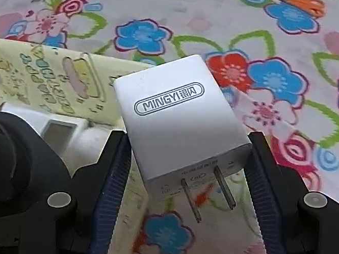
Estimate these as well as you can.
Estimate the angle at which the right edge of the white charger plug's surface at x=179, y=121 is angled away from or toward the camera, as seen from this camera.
3 degrees toward the camera
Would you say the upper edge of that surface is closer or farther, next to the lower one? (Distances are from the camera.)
farther
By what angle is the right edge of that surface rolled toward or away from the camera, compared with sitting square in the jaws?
2 degrees toward the camera
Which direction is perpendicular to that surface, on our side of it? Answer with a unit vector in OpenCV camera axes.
[-0.07, -0.46, -0.88]
